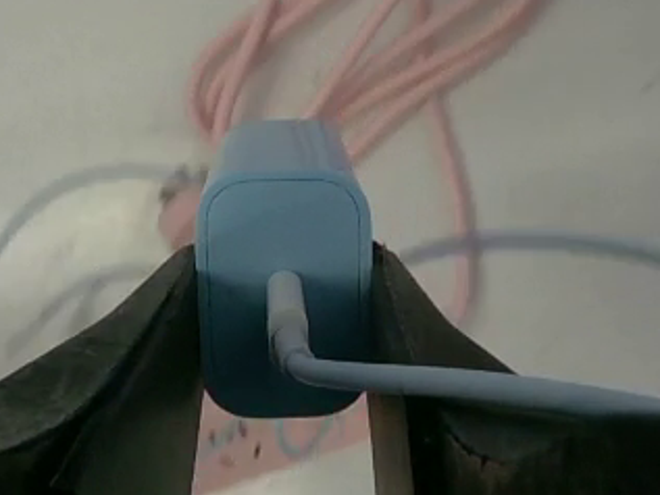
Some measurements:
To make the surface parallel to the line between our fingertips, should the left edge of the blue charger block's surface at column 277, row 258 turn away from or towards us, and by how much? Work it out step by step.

Normal (right, down, forward): [0.04, 0.31, -0.95]
Line between the fingertips: [1.00, 0.00, 0.00]
Result: Turn it 2° away from us

